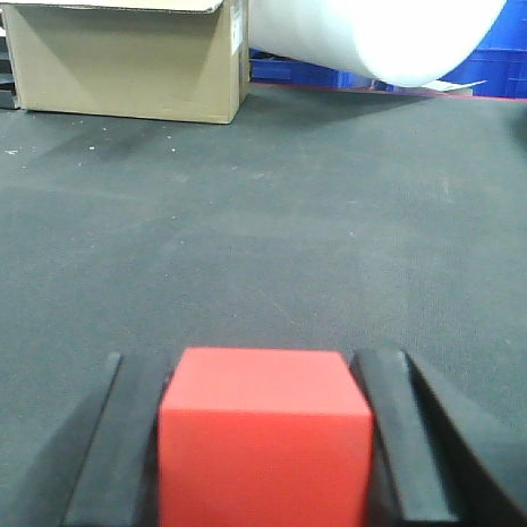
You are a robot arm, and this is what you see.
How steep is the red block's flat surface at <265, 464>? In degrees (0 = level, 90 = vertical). 71 degrees.
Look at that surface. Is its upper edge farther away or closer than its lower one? Closer.
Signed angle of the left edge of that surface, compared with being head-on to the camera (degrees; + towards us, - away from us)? 3
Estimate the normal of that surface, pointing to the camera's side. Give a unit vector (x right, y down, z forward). x=0.04, y=0.21, z=-0.98
